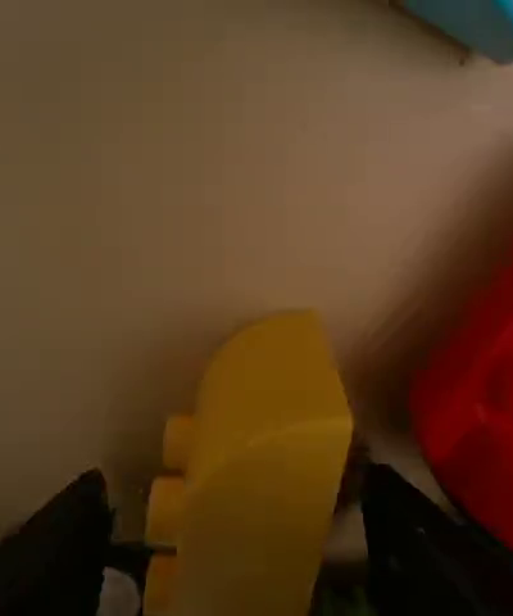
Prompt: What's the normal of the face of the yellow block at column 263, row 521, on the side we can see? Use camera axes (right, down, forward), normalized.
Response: x=0.00, y=0.41, z=-0.91

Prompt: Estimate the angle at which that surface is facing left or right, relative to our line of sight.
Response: 1° right

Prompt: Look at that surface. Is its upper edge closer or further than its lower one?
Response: Closer

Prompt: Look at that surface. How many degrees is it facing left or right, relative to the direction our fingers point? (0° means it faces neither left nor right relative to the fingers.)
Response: 2° left

